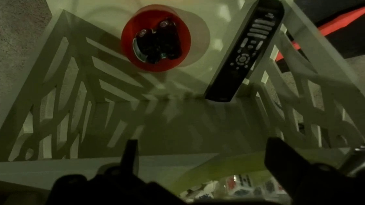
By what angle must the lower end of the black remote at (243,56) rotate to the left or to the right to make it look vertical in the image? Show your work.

Ends: lower (213,103); upper (278,0)
Result: turn it 32° right

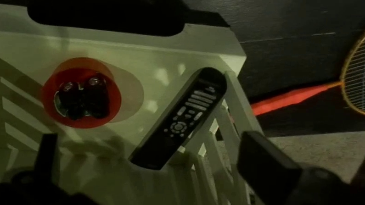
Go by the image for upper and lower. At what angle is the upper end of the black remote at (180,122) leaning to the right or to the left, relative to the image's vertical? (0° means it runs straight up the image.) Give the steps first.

Ends: upper (221,73); lower (141,170)
Result: 39° right

